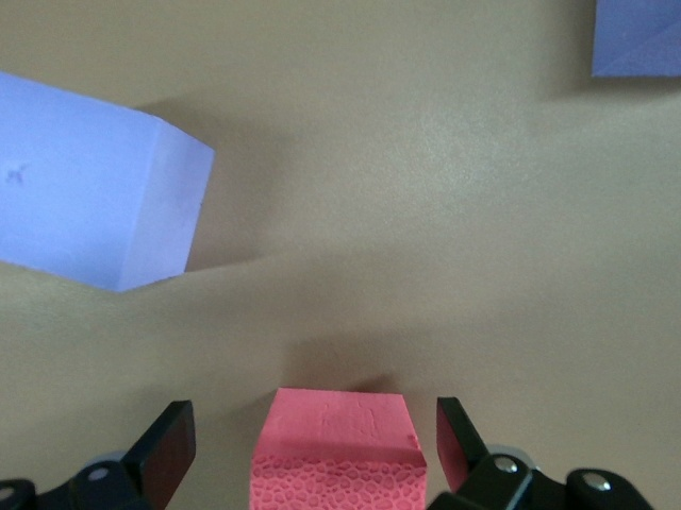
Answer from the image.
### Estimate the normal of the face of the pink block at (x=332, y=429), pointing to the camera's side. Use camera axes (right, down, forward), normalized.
[-0.01, -1.00, -0.08]

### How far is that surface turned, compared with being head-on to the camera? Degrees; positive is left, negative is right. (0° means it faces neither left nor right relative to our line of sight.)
2

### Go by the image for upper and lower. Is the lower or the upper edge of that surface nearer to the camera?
lower

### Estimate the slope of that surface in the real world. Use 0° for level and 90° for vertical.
89 deg

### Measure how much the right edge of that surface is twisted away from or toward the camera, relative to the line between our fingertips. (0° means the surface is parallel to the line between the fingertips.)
0 deg

